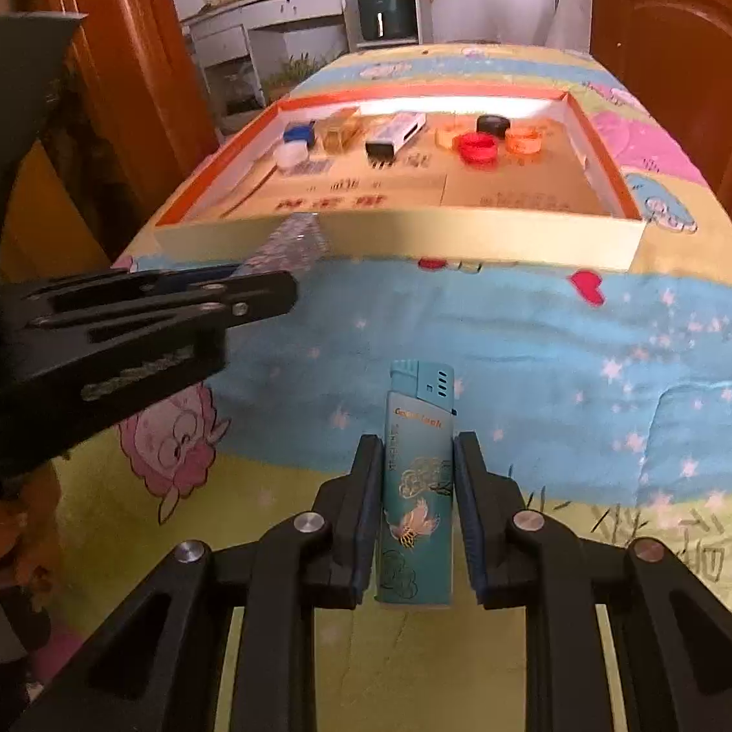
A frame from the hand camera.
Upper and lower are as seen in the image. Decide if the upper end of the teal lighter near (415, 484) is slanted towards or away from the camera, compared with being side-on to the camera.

Away

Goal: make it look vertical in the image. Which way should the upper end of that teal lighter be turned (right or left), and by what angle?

Turn it 3 degrees left

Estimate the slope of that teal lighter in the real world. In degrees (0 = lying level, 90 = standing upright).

6 degrees

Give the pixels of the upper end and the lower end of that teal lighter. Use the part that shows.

(422, 361) and (408, 606)

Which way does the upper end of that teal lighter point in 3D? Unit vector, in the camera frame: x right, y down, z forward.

[0.12, -0.89, 0.45]

